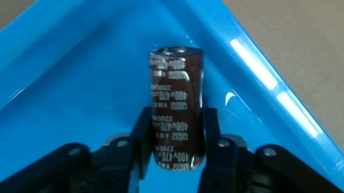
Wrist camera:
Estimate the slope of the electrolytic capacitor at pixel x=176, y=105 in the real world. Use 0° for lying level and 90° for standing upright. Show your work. Ends: upper x=174, y=47; lower x=179, y=171
Axis, lower to upper (right, down, forward): x=-0.05, y=-0.95, z=-0.30
Up: x=0.02, y=0.32, z=-0.95
Result: 1 deg
